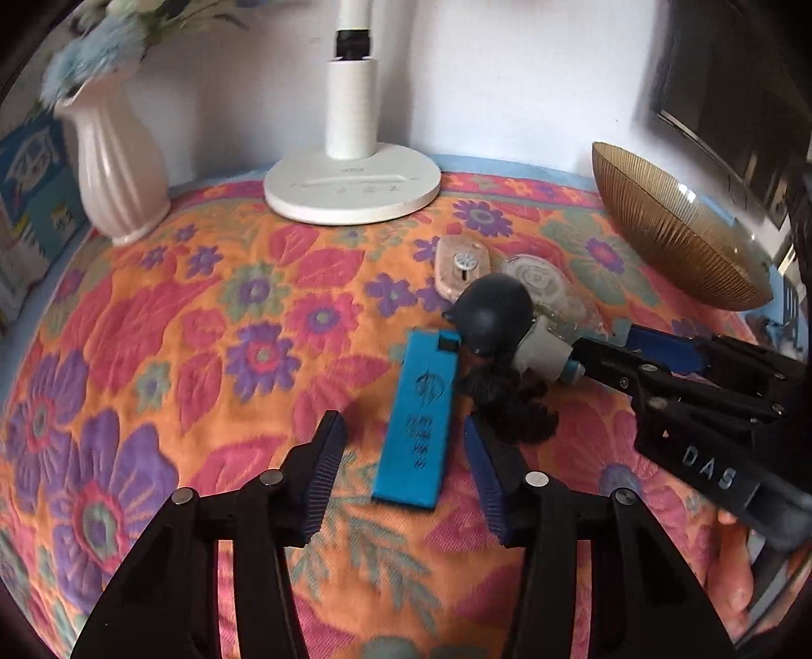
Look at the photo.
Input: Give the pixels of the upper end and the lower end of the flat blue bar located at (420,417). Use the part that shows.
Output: (435,327) and (403,506)
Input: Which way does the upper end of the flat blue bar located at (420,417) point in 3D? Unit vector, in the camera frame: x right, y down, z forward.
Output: x=0.18, y=-0.79, z=0.58
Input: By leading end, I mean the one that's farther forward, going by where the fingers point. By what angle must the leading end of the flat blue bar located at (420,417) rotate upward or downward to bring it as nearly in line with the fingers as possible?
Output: Turn it downward by 40 deg
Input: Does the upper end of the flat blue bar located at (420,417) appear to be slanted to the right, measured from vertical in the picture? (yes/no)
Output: Yes
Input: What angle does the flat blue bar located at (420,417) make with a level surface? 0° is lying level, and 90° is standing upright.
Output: 3 deg
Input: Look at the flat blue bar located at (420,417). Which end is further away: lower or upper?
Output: The upper end
